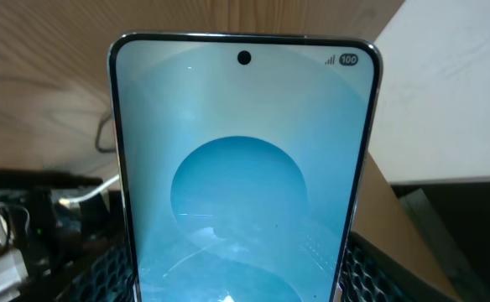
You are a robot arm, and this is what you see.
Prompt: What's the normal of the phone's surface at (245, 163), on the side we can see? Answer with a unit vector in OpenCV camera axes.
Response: x=-0.01, y=0.31, z=-0.95

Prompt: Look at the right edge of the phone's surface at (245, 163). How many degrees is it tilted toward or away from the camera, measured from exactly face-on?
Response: toward by 1°

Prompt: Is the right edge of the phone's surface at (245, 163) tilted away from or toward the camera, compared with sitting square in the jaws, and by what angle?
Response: toward by 3°

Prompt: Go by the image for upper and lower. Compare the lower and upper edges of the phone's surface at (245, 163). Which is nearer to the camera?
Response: upper

